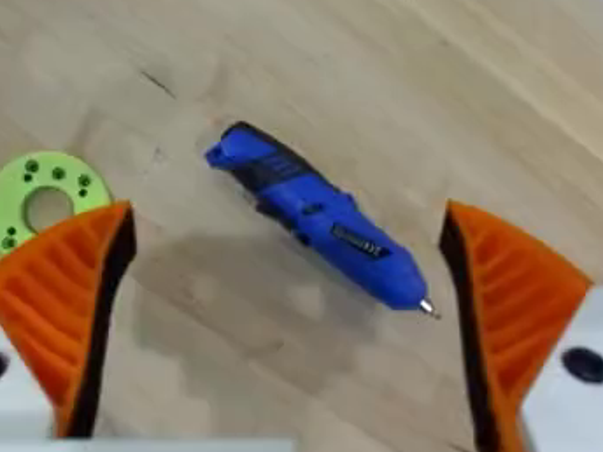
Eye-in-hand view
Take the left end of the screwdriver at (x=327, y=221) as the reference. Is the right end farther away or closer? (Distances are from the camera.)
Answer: Farther away.
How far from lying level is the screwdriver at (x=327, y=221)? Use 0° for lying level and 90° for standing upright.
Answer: 4 degrees.
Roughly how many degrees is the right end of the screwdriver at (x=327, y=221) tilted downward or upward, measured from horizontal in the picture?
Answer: Down by 40 degrees.
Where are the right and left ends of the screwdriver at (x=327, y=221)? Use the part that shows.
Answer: (x=437, y=312) and (x=221, y=133)
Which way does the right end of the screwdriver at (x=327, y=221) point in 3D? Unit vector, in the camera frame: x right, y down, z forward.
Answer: (0.76, 0.64, 0.11)
